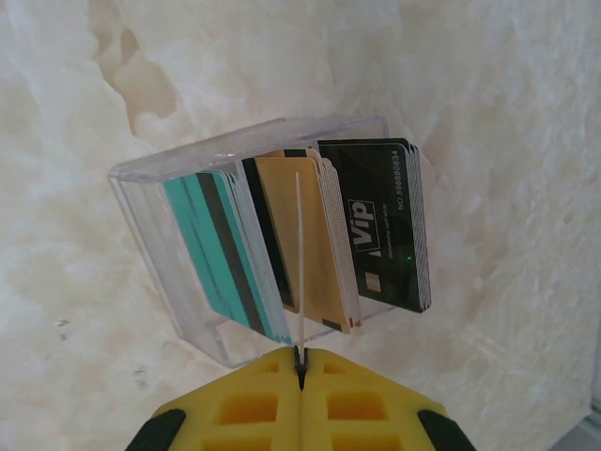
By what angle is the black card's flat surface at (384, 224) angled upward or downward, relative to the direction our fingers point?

8 degrees down

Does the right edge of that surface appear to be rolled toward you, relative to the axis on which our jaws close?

Yes

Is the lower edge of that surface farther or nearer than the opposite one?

Farther

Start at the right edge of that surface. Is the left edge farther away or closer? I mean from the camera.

Farther away

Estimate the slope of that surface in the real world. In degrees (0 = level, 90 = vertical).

64 degrees

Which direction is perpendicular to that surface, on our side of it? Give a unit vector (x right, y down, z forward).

(-0.59, 0.44, -0.67)

